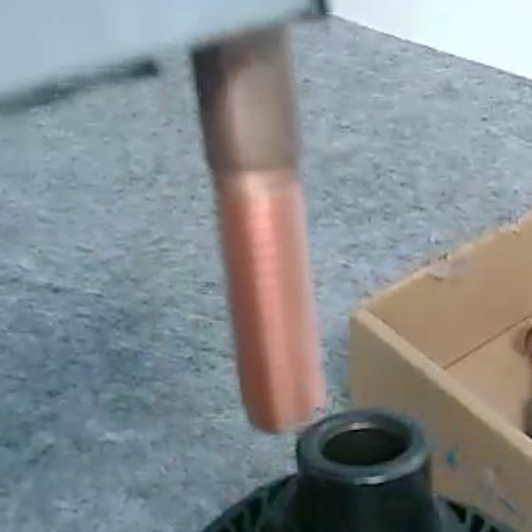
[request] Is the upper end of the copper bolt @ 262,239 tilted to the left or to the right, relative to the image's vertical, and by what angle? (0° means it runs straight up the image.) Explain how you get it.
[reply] Ends: upper 234,30; lower 288,429
Result: left by 8 deg
